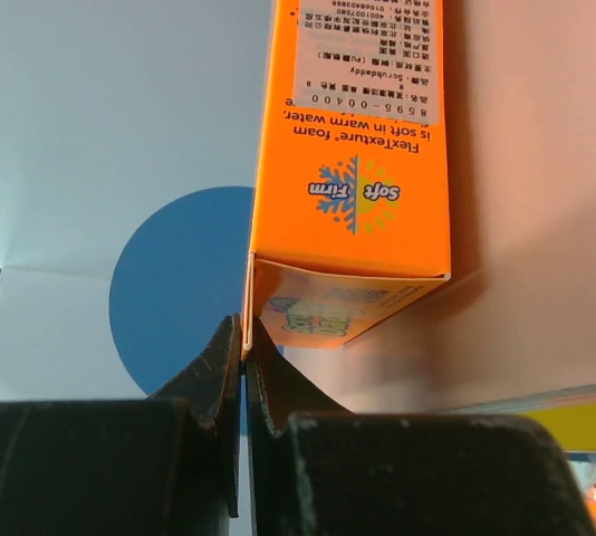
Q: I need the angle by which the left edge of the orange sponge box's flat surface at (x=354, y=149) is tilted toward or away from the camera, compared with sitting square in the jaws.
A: toward the camera by 2°
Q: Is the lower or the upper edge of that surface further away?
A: the upper edge
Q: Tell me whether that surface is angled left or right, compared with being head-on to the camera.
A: right
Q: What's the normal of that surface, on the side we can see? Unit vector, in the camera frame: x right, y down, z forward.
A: [0.14, -0.31, -0.94]
